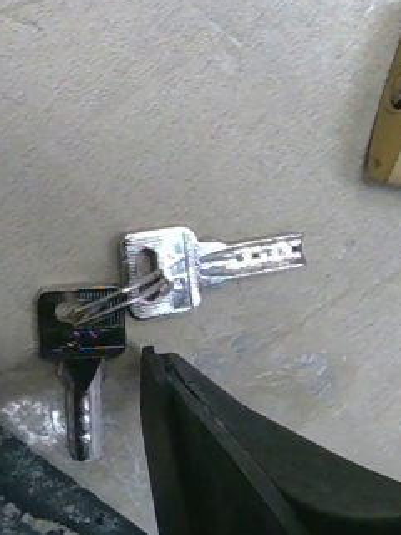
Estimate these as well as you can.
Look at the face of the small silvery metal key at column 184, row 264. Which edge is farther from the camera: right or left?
Right
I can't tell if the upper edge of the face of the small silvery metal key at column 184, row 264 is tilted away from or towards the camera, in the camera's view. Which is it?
Towards
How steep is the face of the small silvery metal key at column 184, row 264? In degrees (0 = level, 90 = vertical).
4 deg
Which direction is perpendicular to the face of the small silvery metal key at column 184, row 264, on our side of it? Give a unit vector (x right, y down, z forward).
[0.36, 0.23, -0.90]
